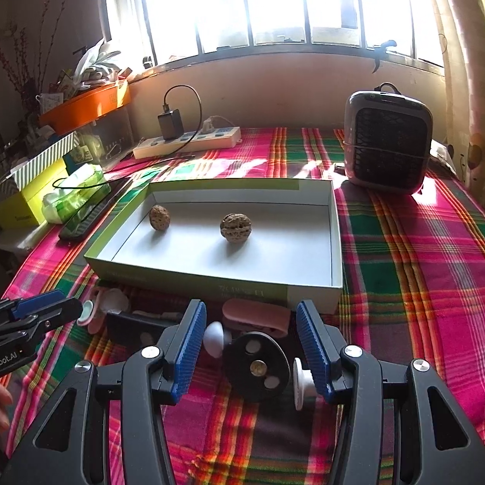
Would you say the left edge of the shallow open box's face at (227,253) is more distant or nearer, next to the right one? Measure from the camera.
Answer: more distant
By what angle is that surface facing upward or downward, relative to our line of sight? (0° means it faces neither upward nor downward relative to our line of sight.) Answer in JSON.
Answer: {"direction": "up", "degrees": 44}
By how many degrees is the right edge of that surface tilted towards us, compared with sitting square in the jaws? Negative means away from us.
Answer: 7
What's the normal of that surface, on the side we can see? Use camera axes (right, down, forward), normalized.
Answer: (-0.14, -0.72, -0.68)
